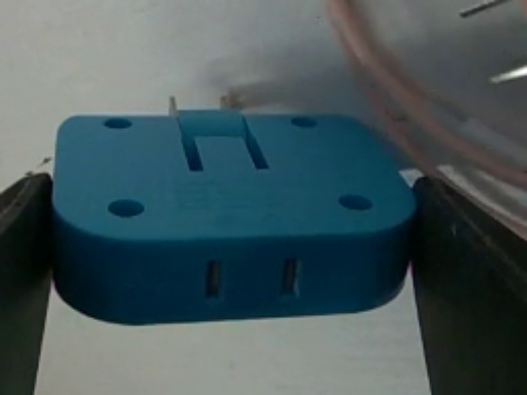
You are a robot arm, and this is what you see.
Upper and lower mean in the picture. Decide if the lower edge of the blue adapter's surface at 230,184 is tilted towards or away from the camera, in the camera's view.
towards the camera
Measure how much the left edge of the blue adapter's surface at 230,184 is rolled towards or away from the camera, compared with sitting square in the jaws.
4° towards the camera
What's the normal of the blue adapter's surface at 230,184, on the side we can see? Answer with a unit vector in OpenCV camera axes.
(0.07, -0.88, -0.46)
